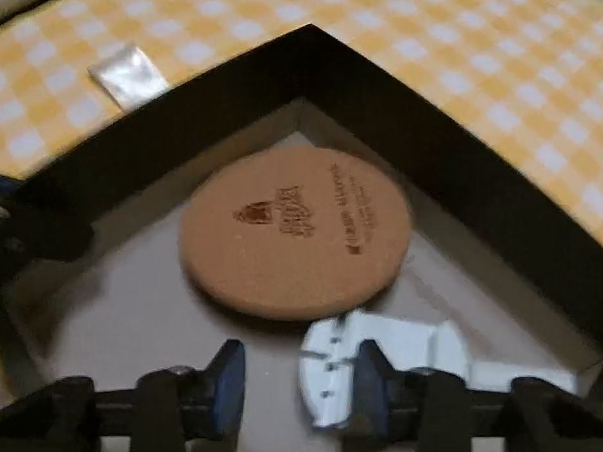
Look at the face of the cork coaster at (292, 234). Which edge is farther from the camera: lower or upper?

The upper edge.

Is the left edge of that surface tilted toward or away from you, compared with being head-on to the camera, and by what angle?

Away from me by 3°.

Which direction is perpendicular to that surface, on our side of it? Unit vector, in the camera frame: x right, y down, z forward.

x=-0.02, y=-0.61, z=-0.79

